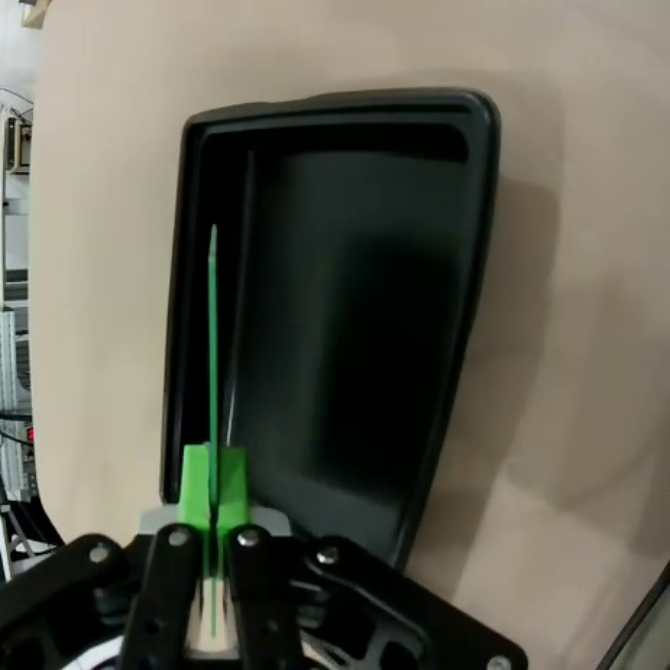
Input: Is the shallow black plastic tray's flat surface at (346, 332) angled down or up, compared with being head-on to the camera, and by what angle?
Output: 6 deg down.
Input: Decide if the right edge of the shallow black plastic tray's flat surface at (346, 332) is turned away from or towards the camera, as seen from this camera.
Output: Towards the camera.
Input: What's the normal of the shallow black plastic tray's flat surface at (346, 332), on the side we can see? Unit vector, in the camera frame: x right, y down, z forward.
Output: x=-0.67, y=0.08, z=-0.74
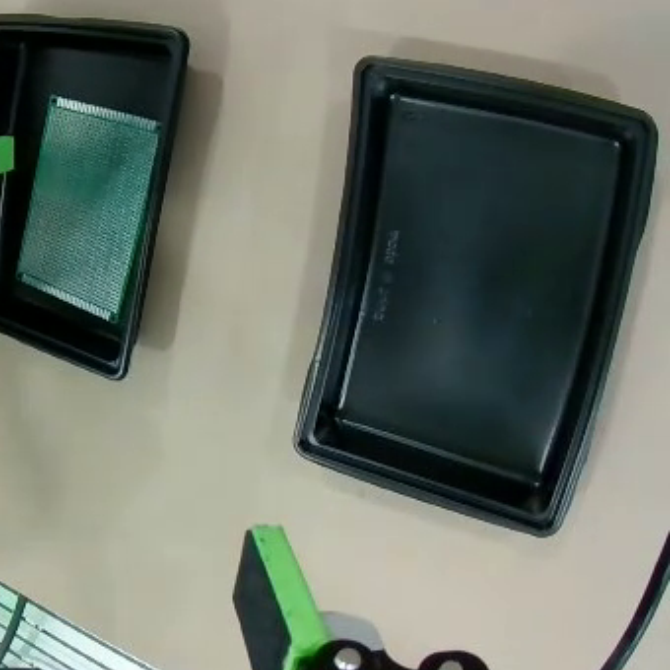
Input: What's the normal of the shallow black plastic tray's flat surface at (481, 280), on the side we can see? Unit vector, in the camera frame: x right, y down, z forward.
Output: x=-0.25, y=0.19, z=-0.95
